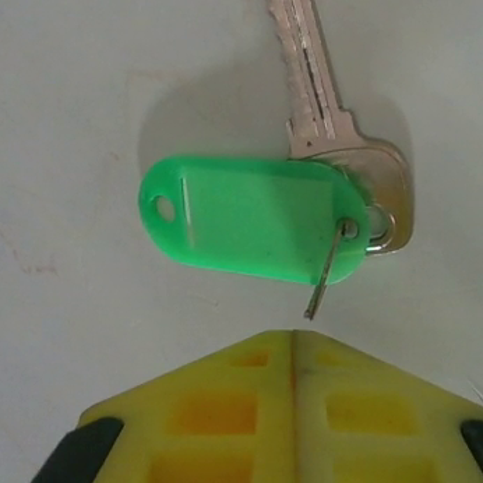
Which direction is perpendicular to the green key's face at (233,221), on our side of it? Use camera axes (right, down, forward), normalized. x=-0.53, y=0.35, z=-0.77
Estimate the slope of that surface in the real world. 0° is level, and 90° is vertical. 6°
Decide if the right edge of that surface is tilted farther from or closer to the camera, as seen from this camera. Closer
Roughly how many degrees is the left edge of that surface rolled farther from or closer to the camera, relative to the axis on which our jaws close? 27° farther
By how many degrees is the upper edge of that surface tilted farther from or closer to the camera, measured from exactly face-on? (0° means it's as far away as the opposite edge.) 23° closer
